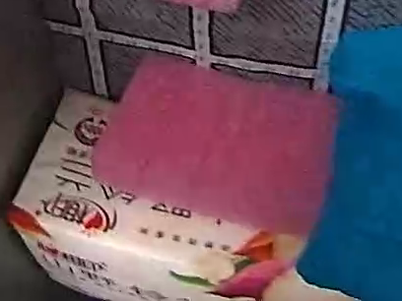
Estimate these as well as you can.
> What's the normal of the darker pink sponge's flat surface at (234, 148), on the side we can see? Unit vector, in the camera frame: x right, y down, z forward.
(-0.03, -0.44, -0.90)
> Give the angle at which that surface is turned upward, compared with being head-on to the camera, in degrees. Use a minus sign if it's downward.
26
